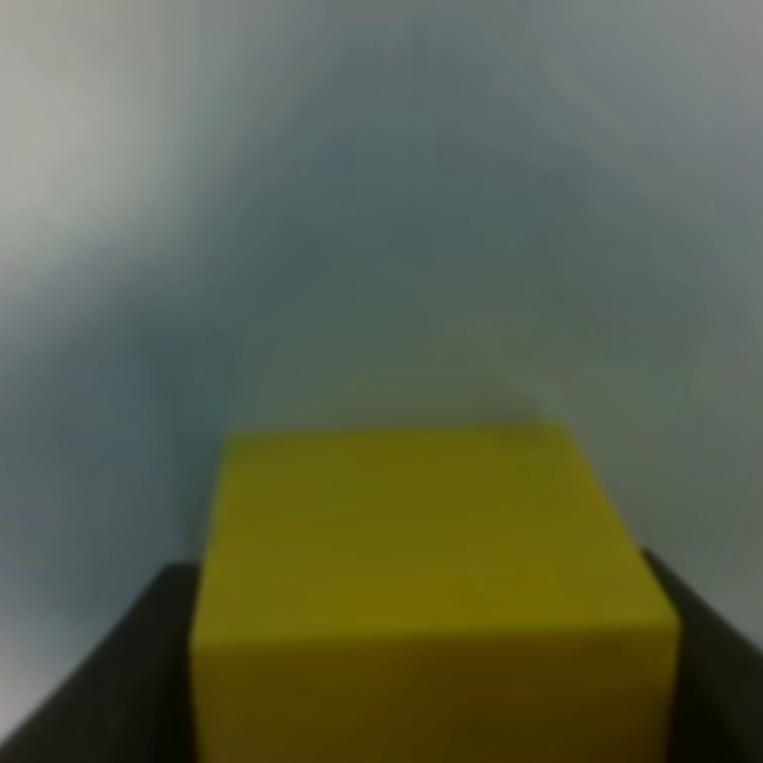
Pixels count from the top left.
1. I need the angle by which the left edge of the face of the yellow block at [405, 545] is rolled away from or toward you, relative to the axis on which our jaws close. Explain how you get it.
Normal (right, down, forward): x=0.01, y=-0.87, z=-0.50
Line between the fingertips: x=1.00, y=0.00, z=0.05
Result: Away by 1°
